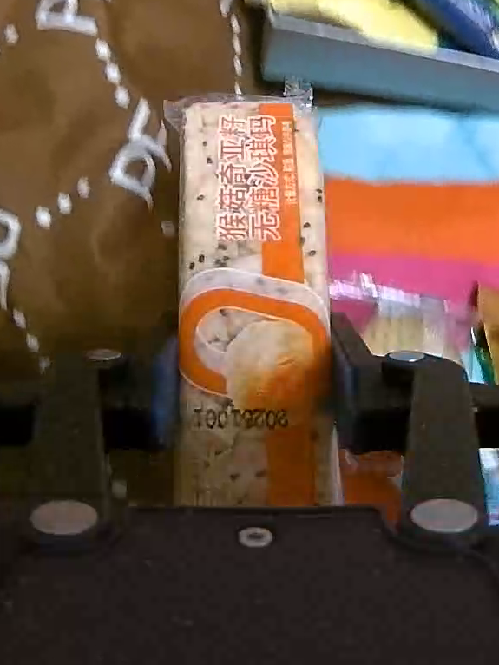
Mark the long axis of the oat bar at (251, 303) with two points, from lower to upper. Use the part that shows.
(256, 508) and (247, 97)
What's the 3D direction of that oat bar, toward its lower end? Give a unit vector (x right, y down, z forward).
(0.02, 0.97, -0.24)
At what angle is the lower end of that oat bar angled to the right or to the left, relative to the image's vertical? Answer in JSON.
{"direction": "right", "degrees": 1}
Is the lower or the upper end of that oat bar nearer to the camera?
Lower
